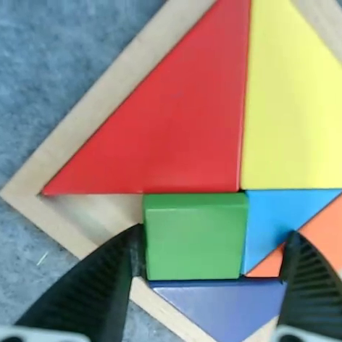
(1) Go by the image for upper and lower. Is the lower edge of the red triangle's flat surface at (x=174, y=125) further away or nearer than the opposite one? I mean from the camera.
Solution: further away
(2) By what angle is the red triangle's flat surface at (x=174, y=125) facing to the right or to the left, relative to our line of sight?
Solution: 0 degrees
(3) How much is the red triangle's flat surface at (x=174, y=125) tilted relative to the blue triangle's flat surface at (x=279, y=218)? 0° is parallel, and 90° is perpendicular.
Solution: 2 degrees
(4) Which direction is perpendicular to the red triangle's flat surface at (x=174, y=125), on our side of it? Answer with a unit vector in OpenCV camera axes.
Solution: [-0.01, 0.34, -0.94]
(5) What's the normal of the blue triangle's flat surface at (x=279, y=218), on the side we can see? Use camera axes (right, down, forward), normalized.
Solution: [0.03, 0.34, -0.94]
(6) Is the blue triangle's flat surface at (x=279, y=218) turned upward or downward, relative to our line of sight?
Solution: down
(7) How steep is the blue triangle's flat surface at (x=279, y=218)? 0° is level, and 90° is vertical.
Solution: 2 degrees
